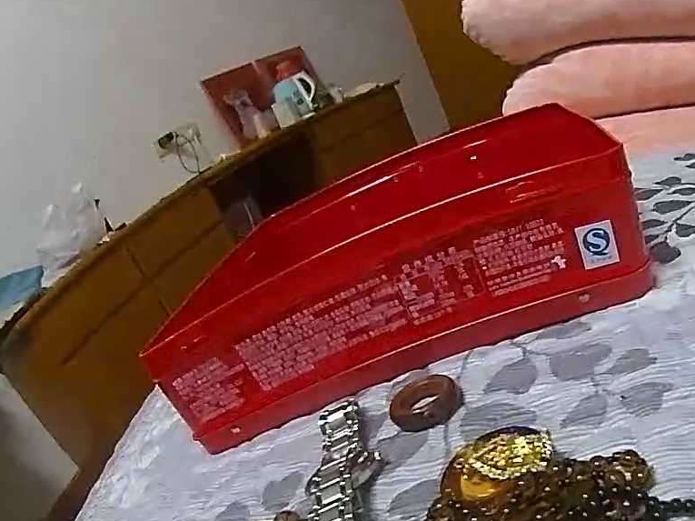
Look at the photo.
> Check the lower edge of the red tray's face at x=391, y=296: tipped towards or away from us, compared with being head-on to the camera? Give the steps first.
Normal (right, down, forward): (-0.19, 0.34, -0.92)
Result: away from us
